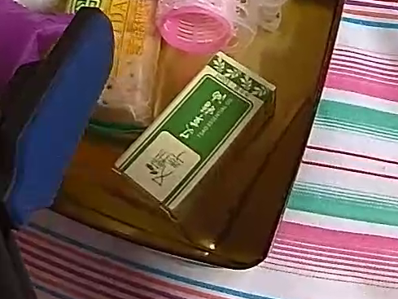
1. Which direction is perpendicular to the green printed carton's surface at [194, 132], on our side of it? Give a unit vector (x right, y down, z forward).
(-0.08, -0.28, -0.96)
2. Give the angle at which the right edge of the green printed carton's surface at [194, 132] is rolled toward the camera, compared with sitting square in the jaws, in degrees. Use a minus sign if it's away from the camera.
-1
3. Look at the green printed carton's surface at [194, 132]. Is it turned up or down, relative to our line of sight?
Up.
